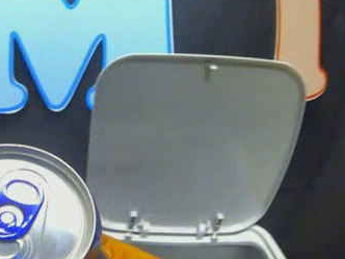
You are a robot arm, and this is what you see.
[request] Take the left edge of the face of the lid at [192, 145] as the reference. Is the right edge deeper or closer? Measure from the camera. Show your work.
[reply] Normal (right, down, forward): x=0.16, y=0.35, z=-0.92
Result: deeper
